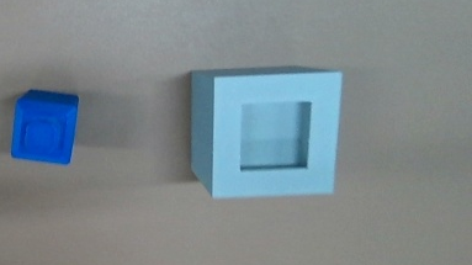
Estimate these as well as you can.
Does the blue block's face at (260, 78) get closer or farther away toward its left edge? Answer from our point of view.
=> closer
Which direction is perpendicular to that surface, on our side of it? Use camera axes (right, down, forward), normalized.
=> x=0.29, y=0.18, z=-0.94
